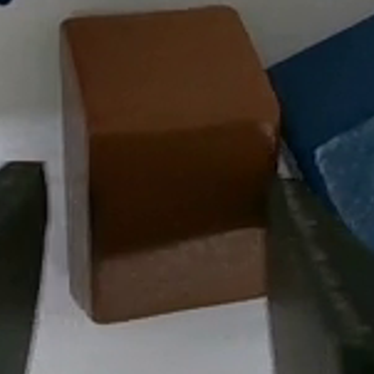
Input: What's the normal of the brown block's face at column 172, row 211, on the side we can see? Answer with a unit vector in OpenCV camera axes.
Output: x=0.19, y=0.58, z=-0.79
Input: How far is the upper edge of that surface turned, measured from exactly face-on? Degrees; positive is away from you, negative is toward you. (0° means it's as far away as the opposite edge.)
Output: -38
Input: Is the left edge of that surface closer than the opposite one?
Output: yep
